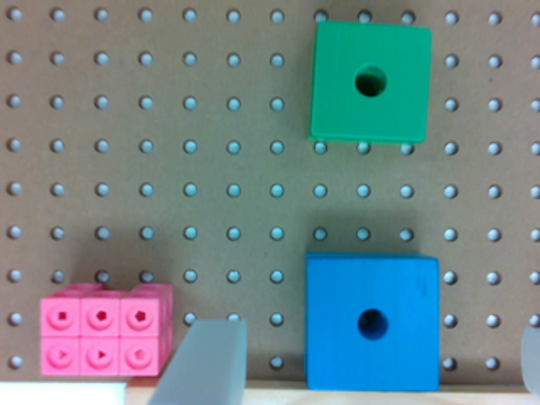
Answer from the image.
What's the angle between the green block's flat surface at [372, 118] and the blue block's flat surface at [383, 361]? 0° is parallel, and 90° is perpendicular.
2 degrees.
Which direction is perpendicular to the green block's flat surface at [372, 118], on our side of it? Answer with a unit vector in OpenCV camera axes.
(0.01, 0.01, -1.00)
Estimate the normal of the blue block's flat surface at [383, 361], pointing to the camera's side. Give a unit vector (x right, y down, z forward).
(0.02, 0.04, -1.00)
